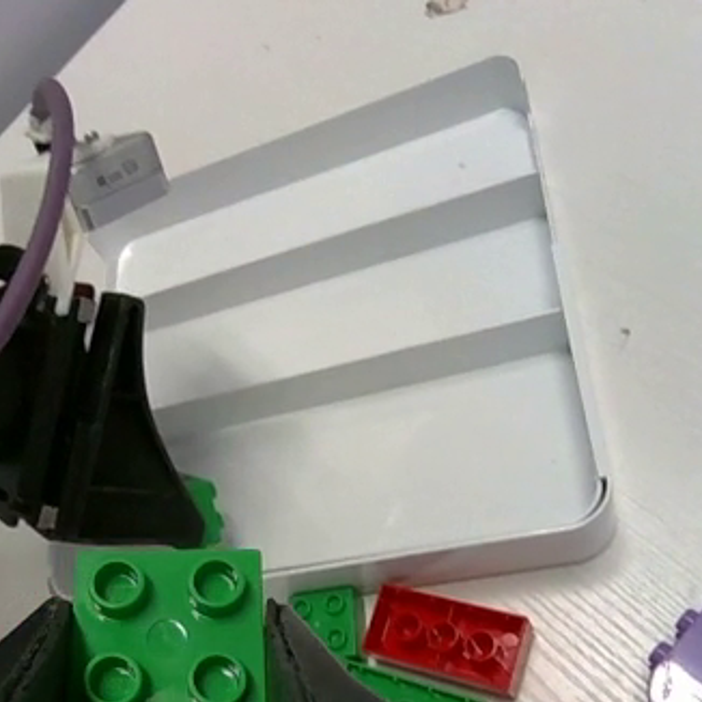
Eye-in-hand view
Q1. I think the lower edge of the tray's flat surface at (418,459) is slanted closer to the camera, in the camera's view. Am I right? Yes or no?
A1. yes

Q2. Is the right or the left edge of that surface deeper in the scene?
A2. left

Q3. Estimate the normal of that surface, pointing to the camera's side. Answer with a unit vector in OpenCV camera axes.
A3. (-0.32, -0.52, -0.79)

